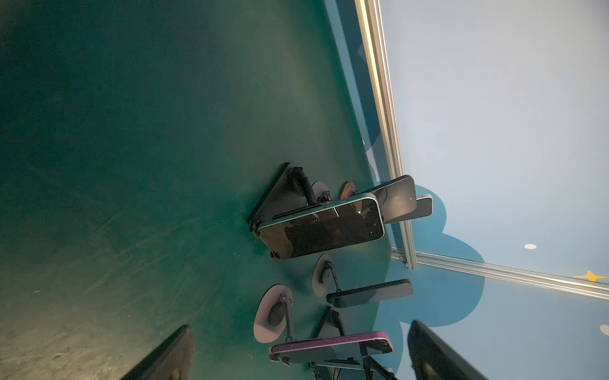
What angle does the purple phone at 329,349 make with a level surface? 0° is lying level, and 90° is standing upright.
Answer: 61°
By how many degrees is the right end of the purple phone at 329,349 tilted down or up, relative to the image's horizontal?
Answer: 7° up
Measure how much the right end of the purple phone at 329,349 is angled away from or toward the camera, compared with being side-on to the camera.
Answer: 17° toward
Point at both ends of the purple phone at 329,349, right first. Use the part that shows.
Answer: 391,341 and 269,356
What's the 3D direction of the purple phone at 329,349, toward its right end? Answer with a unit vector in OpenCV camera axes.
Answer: (0.92, -0.30, -0.23)
